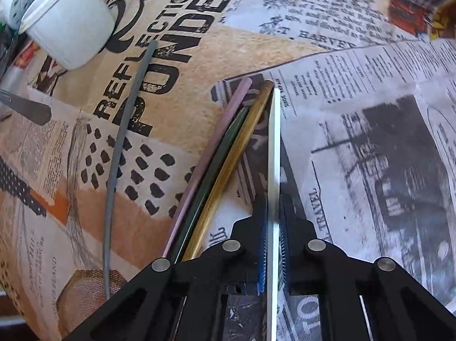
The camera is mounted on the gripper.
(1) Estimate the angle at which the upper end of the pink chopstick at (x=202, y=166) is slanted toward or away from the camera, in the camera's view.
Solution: away by 6 deg
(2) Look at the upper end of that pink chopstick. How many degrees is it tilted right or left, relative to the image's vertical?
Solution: right by 26 deg
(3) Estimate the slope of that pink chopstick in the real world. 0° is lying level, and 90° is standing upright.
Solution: 0 deg
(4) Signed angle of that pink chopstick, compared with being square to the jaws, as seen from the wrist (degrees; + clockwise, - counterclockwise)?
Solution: 26
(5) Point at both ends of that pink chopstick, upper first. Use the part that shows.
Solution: (x=248, y=77) and (x=162, y=256)
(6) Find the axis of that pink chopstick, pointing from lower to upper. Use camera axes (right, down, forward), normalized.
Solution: (0.42, -0.90, 0.11)
